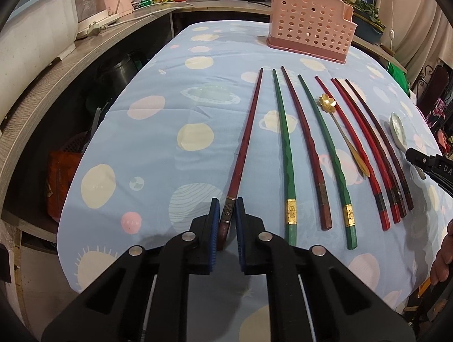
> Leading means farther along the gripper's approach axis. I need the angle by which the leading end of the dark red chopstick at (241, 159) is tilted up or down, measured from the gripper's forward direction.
Up by 42°
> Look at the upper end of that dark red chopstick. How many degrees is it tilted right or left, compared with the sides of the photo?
Right by 14°
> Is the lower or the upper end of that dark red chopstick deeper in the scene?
Upper
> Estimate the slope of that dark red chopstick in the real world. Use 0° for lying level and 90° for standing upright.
0°
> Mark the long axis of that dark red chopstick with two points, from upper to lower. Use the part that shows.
(261, 68) and (217, 250)
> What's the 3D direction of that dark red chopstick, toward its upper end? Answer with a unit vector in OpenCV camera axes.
x=0.24, y=-0.86, z=0.46
